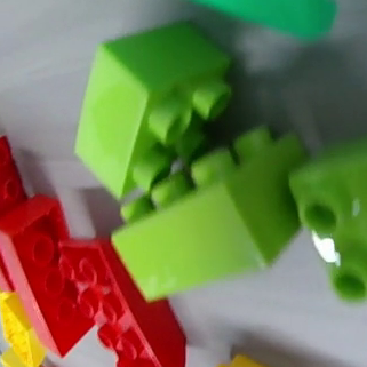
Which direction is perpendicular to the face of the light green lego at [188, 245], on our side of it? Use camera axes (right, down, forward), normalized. [-0.59, 0.45, -0.67]
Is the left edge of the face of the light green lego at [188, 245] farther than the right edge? Yes
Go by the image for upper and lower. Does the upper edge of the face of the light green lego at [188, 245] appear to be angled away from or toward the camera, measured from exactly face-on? Toward
